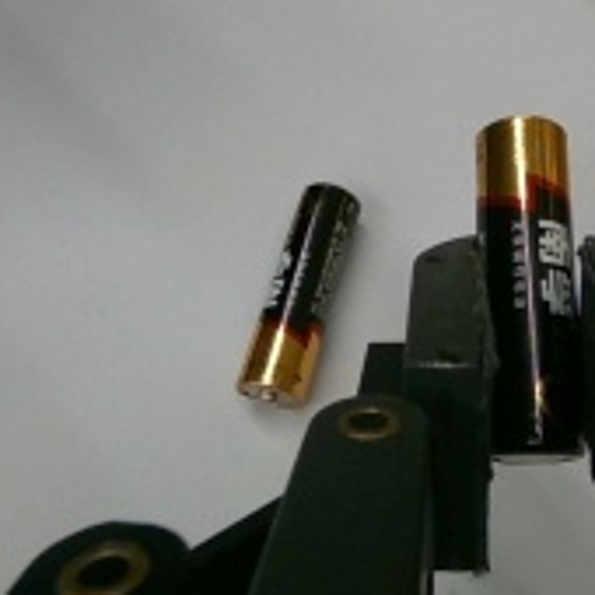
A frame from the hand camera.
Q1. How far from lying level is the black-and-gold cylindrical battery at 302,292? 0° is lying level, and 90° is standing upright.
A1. 3 degrees

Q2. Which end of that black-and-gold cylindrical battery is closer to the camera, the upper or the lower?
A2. lower

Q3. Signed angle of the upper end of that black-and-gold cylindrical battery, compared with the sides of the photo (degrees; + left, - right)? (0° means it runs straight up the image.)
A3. -17

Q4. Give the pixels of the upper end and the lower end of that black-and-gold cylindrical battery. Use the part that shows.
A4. 334,185 and 270,402

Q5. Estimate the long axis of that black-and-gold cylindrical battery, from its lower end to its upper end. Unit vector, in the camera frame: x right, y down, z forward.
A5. [0.26, -0.91, 0.33]

